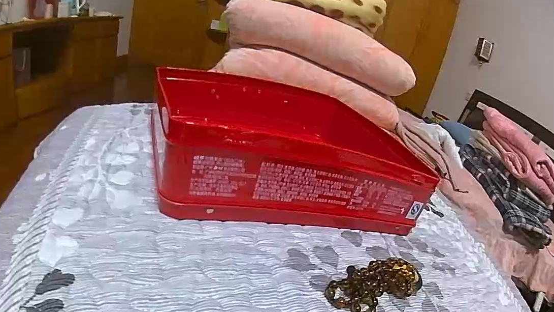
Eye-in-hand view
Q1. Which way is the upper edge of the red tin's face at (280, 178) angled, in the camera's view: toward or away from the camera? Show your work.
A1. Normal (right, down, forward): x=0.34, y=0.43, z=-0.84
Result: toward

